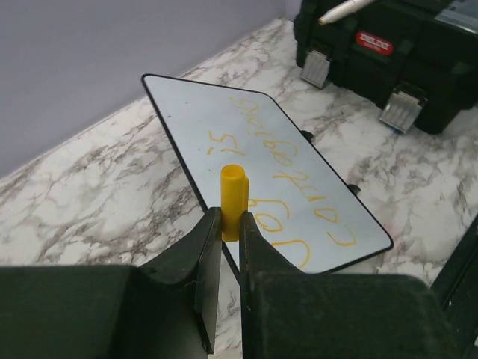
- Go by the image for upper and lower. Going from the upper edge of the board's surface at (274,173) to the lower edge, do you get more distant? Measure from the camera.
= nope
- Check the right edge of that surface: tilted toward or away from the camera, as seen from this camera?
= away from the camera
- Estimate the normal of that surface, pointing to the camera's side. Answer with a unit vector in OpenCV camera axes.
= (0.40, -0.69, -0.60)
